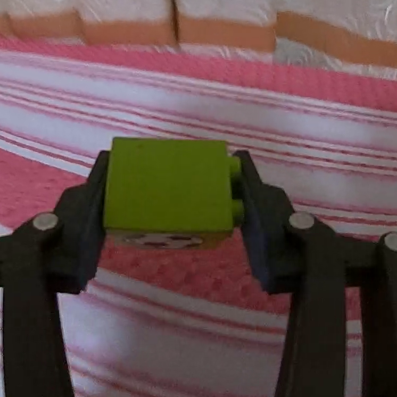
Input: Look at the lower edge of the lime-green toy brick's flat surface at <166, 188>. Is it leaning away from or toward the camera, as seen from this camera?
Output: toward
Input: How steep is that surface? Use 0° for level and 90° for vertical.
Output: 14 deg
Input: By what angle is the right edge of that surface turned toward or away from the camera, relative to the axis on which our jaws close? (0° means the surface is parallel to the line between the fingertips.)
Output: 1 deg toward
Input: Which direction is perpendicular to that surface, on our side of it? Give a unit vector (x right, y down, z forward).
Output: [0.06, -0.33, -0.94]
